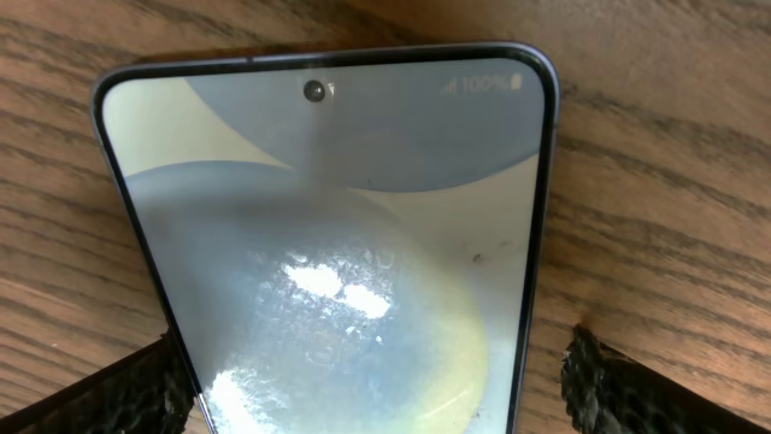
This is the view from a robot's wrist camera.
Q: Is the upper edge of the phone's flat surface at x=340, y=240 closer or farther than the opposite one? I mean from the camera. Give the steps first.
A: Normal (right, down, forward): (-0.01, 0.42, -0.91)
Result: closer
